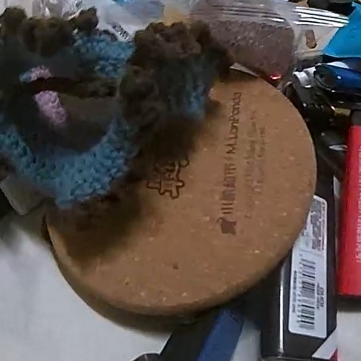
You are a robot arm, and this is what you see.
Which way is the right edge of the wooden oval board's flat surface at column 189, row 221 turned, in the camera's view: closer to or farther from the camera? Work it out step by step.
Normal (right, down, forward): x=-0.26, y=-0.48, z=-0.84
Result: Closer to the camera
